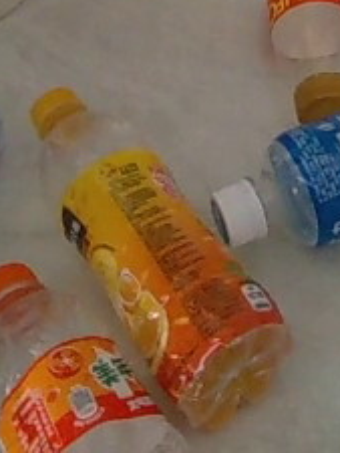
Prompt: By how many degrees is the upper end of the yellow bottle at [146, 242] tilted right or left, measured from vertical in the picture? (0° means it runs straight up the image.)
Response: 33 deg left.

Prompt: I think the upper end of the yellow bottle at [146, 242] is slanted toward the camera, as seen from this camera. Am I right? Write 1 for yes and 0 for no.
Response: 0

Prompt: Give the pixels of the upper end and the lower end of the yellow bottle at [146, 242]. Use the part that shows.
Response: [50, 91] and [251, 403]

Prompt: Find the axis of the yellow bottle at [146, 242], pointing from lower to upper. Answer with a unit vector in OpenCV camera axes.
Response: [-0.47, -0.65, 0.59]

